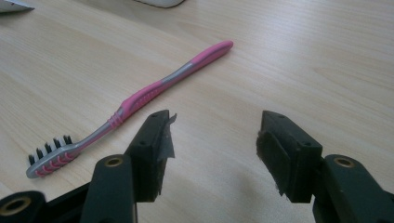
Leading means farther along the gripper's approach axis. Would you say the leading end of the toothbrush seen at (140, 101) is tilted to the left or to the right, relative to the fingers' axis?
to the right

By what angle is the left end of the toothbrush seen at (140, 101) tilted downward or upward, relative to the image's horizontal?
downward by 34°

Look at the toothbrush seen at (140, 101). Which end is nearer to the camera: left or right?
the left end

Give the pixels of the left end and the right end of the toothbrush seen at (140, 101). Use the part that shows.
(28, 177) and (230, 39)

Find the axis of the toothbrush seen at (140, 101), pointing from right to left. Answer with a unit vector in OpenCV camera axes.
(-0.74, 0.58, -0.33)

